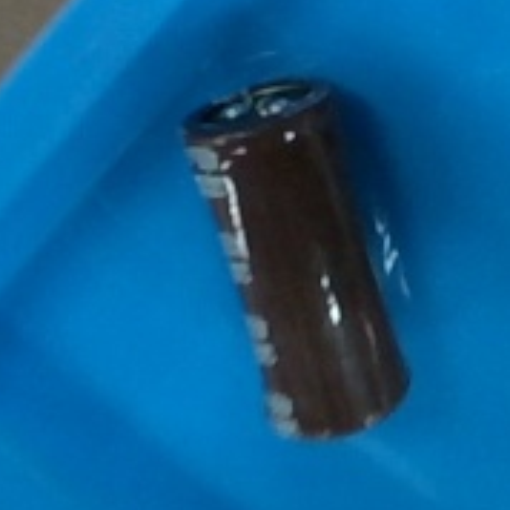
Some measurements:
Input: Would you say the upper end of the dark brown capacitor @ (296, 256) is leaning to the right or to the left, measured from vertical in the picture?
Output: To the left.
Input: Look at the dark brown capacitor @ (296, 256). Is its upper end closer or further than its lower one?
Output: Closer.
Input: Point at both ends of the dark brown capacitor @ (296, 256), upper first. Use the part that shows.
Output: (250, 88) and (343, 434)
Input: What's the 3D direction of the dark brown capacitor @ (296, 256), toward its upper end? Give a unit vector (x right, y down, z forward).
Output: x=-0.25, y=-0.89, z=-0.38
